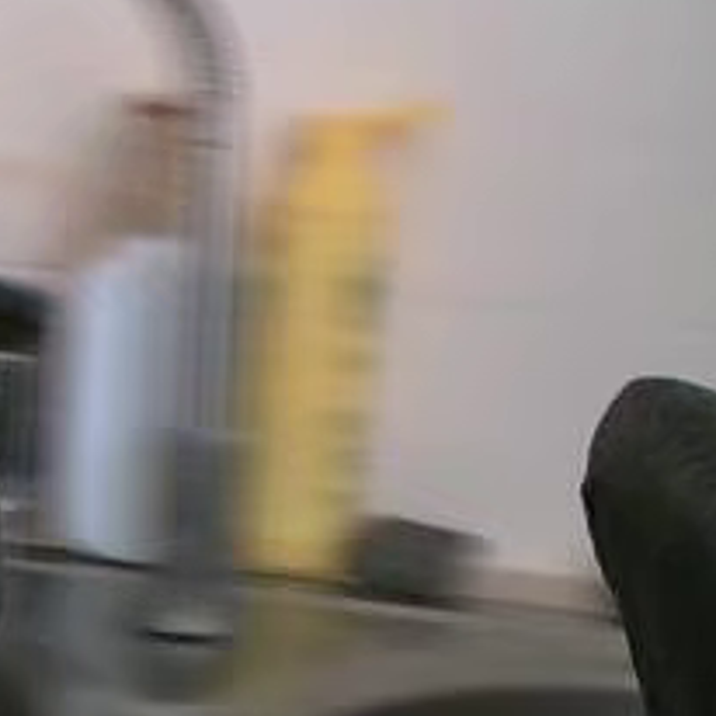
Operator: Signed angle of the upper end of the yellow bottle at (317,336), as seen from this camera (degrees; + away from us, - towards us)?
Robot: -4
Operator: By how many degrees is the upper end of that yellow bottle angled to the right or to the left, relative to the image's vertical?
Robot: 6° to the right
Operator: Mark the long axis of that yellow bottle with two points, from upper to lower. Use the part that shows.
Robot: (340,97) and (293,574)
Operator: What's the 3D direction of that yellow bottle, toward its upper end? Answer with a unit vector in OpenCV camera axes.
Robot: x=0.10, y=-0.99, z=-0.08
